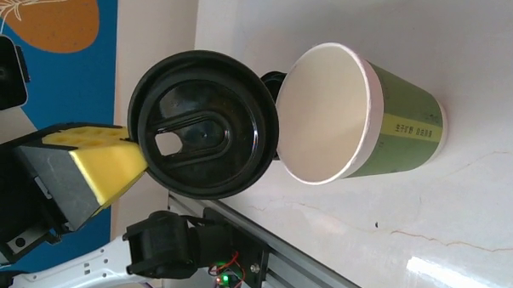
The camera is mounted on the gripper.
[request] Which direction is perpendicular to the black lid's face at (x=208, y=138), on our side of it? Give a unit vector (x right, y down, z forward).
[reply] [-0.04, 0.09, -1.00]
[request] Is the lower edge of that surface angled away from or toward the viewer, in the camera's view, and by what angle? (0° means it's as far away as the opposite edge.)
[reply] 4 deg away.
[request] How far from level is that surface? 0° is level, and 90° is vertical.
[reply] 56 deg.
